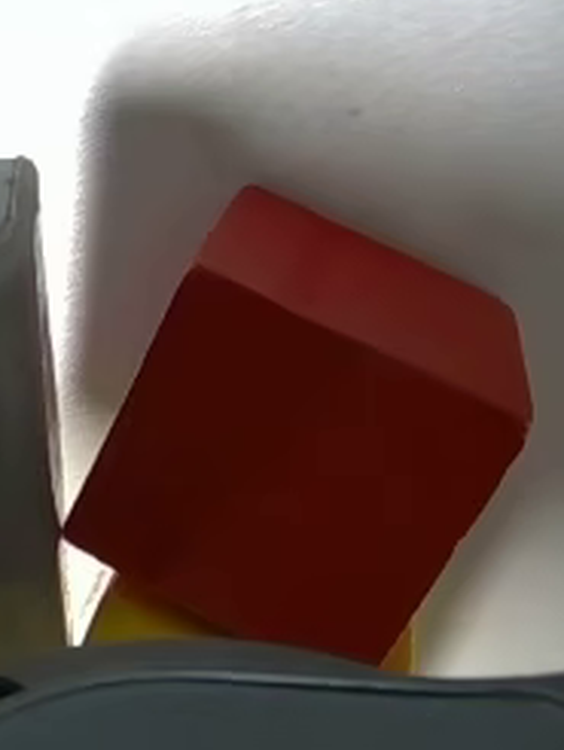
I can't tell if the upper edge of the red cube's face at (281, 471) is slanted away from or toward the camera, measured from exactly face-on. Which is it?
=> toward
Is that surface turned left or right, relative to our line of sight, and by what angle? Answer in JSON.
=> {"direction": "left", "degrees": 5}
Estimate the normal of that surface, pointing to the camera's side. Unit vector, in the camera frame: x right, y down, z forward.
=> (-0.07, 0.27, -0.96)
